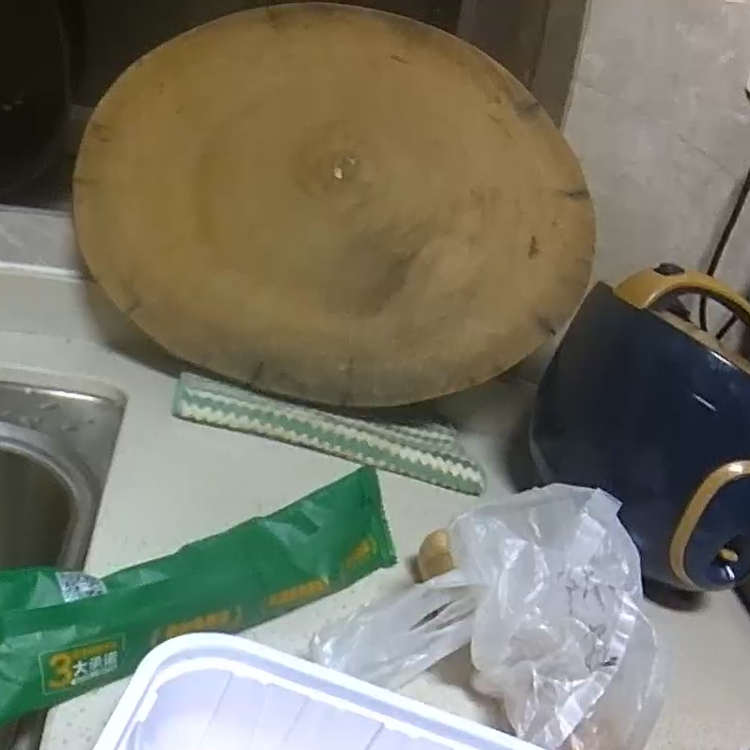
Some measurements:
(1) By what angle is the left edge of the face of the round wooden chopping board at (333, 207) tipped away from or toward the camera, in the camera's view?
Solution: 6° toward the camera
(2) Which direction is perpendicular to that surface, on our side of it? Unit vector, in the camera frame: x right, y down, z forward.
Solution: [0.16, 0.05, -0.99]
